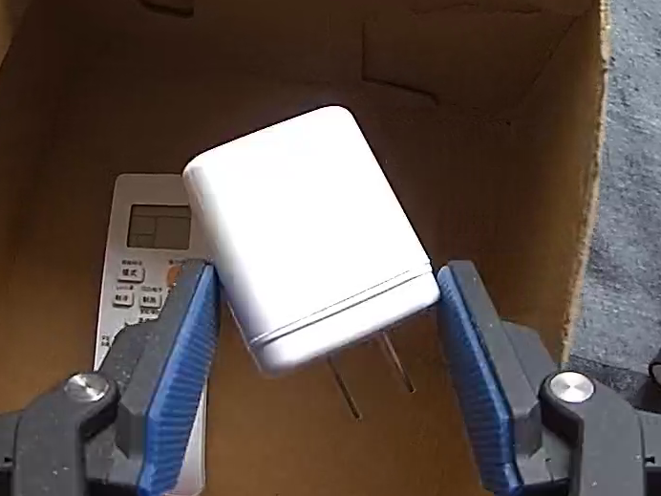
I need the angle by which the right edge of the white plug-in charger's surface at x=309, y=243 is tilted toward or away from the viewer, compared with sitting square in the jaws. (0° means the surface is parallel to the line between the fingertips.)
5 degrees away.
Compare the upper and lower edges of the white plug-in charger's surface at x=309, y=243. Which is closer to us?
Lower.
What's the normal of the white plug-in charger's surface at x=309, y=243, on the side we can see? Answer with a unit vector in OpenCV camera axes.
x=0.10, y=-0.22, z=-0.97
